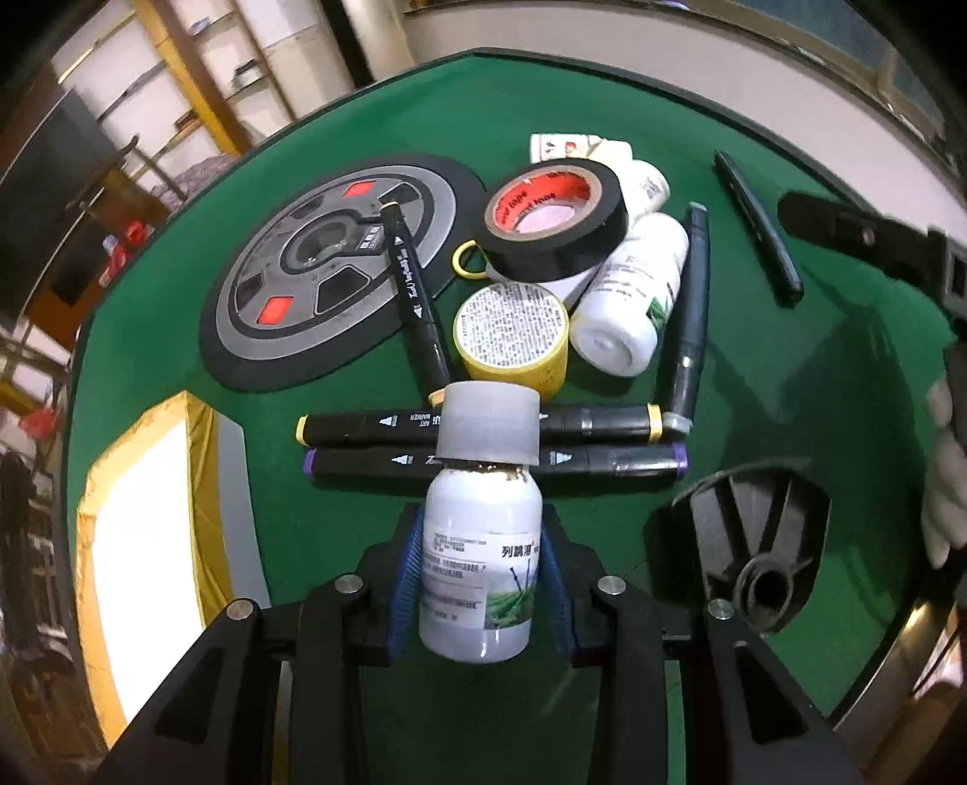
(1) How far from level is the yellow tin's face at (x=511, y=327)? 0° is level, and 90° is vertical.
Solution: 3 deg
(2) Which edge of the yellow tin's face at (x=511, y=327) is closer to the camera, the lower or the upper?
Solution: lower
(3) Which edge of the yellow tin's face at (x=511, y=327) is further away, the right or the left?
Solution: left
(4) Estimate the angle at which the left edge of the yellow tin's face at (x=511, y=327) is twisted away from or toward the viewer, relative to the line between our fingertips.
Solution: away by 13 deg
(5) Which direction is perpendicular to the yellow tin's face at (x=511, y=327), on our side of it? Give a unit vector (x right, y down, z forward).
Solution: x=-0.19, y=-0.41, z=-0.89
